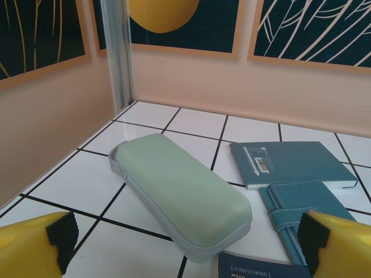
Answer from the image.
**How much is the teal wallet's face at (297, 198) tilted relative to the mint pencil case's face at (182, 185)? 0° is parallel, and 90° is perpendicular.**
5 degrees

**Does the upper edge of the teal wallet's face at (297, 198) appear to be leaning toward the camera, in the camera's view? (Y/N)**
N

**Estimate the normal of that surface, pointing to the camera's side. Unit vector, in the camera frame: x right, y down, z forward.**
x=0.01, y=-0.88, z=-0.48

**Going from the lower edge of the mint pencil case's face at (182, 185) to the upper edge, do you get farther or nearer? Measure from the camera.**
farther

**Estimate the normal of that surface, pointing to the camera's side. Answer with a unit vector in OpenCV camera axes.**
x=0.08, y=-0.85, z=-0.53

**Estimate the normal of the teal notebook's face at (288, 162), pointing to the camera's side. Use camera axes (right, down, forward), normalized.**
x=0.02, y=-0.85, z=-0.53

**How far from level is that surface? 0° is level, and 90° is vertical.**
1 degree

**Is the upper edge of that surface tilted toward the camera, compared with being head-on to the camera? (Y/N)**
N

